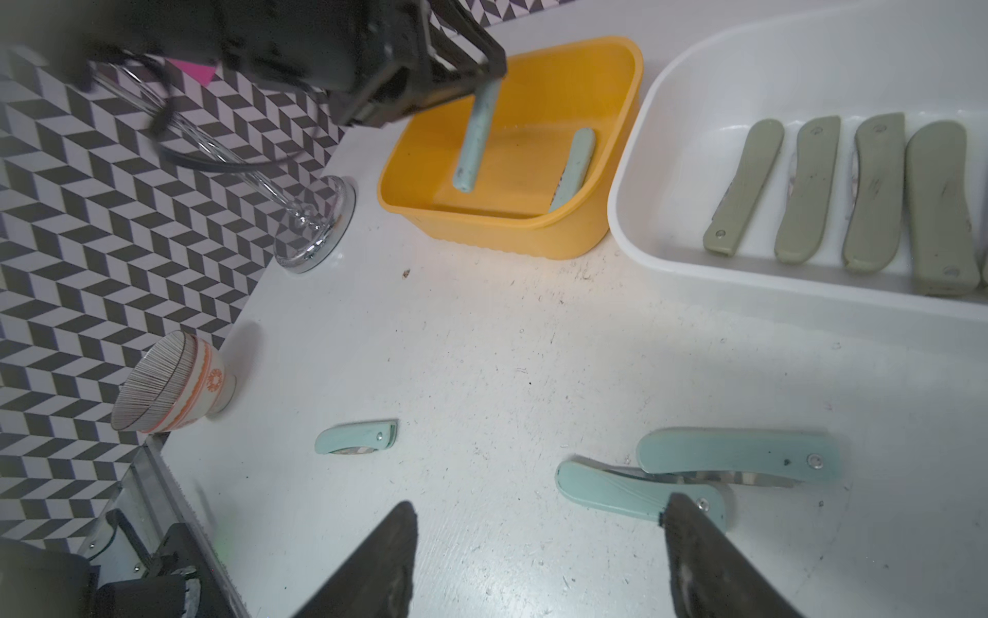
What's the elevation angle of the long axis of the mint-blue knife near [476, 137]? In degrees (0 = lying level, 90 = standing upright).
29°

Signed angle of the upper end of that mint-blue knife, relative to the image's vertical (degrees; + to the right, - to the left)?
15

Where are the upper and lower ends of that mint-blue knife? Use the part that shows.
[493, 75] and [461, 191]

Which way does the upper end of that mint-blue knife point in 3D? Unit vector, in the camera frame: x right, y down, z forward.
x=0.32, y=-0.88, z=-0.35

